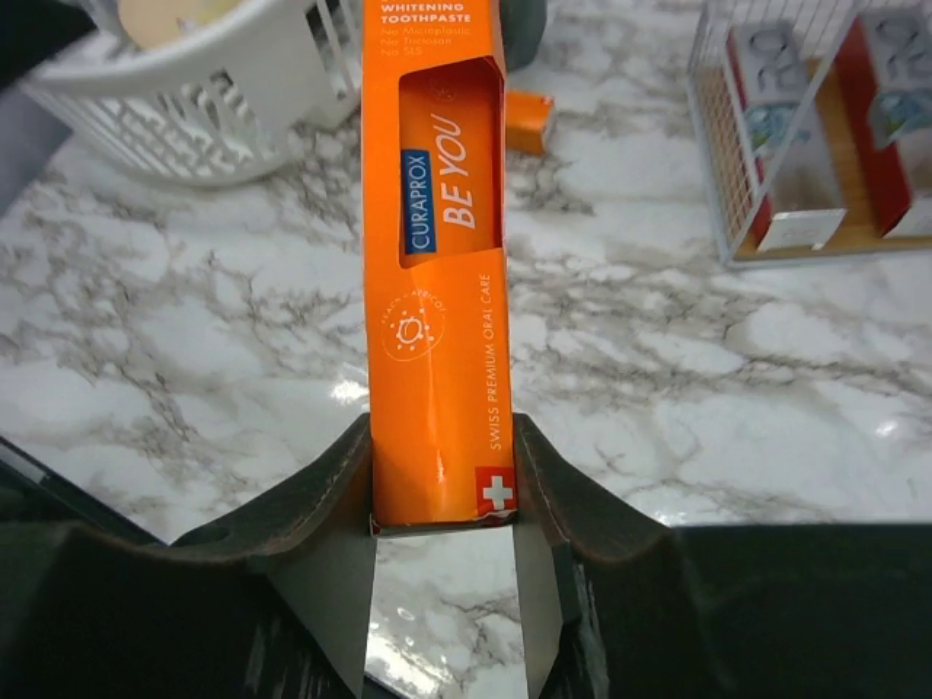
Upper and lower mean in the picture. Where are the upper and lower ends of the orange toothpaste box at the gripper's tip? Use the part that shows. (422, 1) and (451, 528)
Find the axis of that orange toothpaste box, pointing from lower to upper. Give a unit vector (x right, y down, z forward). x=-0.07, y=-0.95, z=0.31
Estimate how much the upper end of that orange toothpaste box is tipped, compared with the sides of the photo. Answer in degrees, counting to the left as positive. 3
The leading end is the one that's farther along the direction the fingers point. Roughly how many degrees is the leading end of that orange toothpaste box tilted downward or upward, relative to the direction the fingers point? Up by 23°.
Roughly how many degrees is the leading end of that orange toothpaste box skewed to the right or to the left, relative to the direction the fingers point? Left by 4°.
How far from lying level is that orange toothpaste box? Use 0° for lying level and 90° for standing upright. 5°.
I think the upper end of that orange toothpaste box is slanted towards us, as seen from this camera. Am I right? No.
